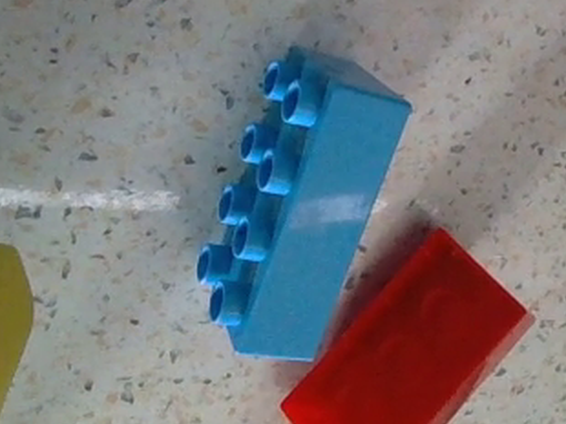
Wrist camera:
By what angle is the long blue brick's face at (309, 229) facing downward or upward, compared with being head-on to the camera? 29° downward
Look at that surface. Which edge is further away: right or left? The right edge
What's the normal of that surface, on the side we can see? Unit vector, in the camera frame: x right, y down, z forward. (0.25, 0.45, -0.86)
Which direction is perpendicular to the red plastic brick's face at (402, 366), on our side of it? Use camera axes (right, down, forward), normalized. (-0.47, -0.29, -0.83)
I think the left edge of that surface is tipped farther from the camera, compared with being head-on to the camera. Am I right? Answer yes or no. Yes
